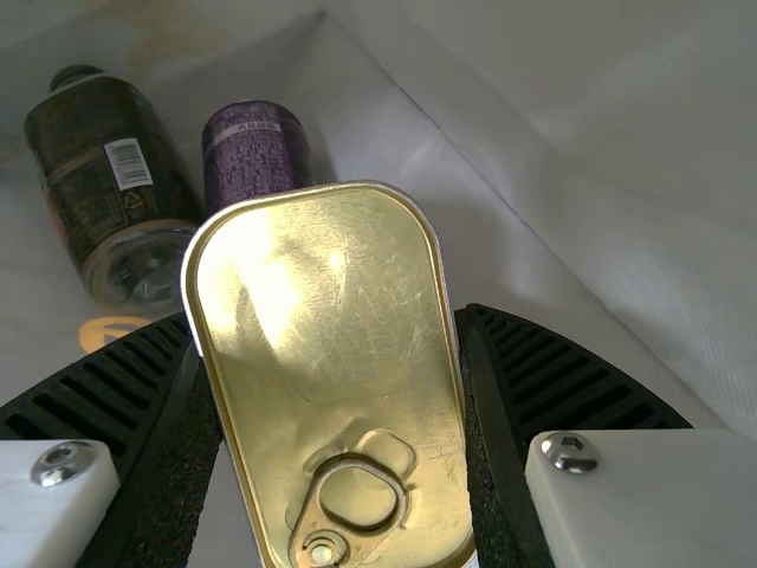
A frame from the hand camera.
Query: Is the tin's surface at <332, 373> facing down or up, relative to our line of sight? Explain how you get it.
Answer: Normal (right, down, forward): (0.09, 0.07, -0.99)
Result: Down
